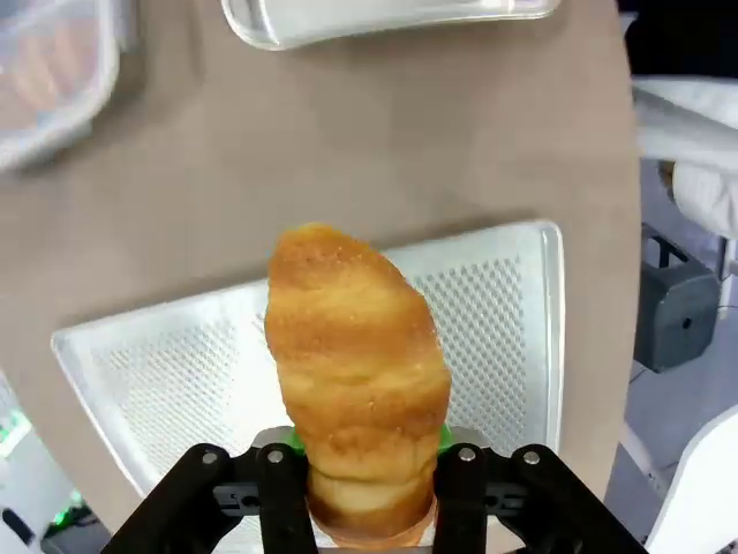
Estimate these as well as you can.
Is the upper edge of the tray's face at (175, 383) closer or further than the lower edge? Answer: closer
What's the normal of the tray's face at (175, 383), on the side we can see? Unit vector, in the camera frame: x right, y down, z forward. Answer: [0.07, 0.34, -0.94]
